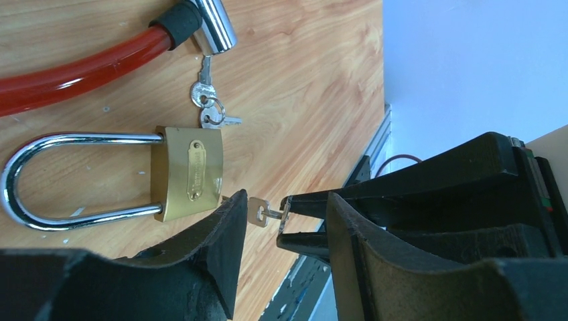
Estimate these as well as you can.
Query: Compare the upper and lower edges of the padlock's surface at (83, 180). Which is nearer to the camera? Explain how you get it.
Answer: Normal (right, down, forward): [0.85, 0.12, -0.52]
Result: The upper edge
